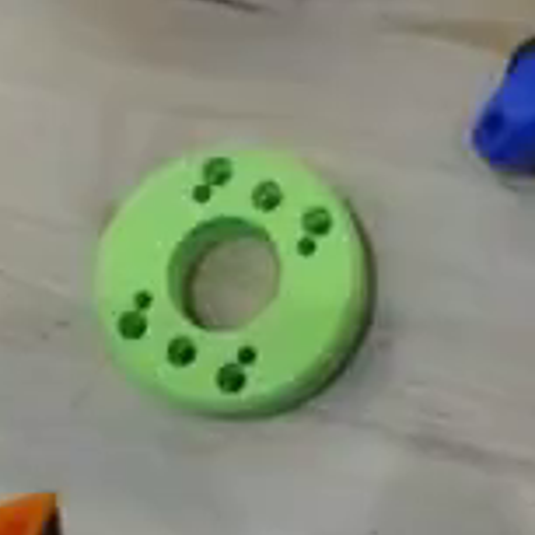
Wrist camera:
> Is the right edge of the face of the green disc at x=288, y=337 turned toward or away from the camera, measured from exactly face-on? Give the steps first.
Normal (right, down, forward): (-0.24, -0.28, -0.93)
Result: Toward
